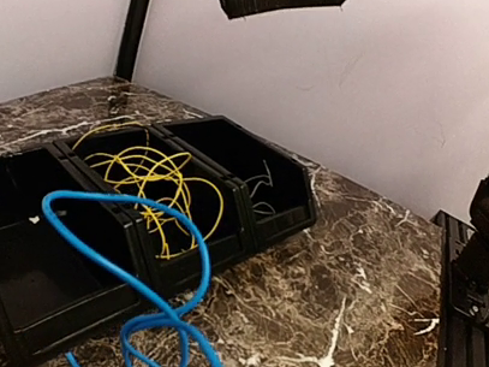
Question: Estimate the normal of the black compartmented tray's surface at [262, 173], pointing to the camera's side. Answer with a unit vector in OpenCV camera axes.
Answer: [-0.57, 0.10, -0.81]

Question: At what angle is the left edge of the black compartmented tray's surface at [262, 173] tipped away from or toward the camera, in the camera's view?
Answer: 32 degrees away from the camera

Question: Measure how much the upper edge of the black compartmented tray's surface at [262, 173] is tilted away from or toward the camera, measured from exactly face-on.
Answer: 5 degrees toward the camera

